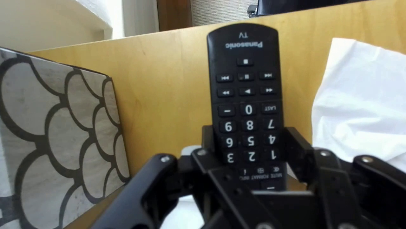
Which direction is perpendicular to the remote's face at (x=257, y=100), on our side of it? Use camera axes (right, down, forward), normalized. x=0.04, y=0.01, z=-1.00
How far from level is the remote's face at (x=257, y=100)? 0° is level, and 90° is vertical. 8 degrees
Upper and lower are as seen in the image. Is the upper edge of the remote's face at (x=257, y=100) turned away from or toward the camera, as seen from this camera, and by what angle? away from the camera by 3 degrees
